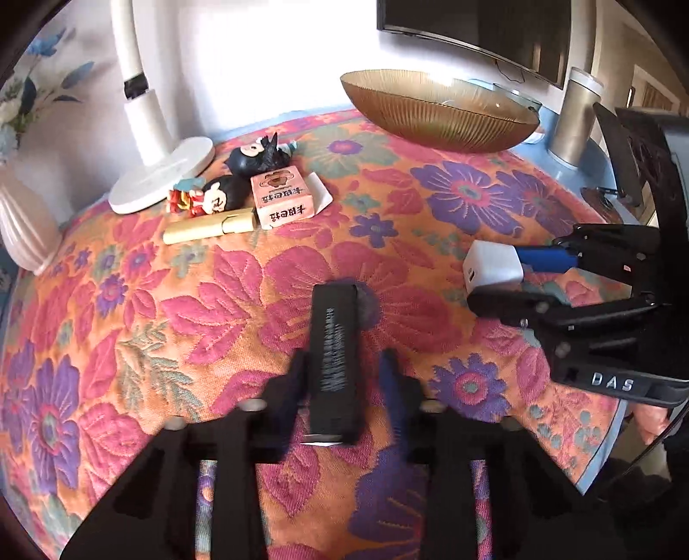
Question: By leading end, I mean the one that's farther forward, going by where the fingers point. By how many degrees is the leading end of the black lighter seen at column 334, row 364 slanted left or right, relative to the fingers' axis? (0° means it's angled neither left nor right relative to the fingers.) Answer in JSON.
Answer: {"direction": "left", "degrees": 3}

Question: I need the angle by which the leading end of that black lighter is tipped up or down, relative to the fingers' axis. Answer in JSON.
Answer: {"direction": "up", "degrees": 32}

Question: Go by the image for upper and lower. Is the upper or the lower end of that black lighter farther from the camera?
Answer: upper

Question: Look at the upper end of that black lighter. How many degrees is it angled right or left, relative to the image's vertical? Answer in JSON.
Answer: {"direction": "left", "degrees": 3}

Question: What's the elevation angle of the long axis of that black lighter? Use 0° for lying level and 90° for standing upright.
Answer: 7 deg

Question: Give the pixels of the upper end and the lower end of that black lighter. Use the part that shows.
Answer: column 331, row 283 and column 338, row 445

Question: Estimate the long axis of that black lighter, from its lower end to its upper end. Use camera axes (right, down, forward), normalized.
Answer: [-0.06, -0.71, 0.70]

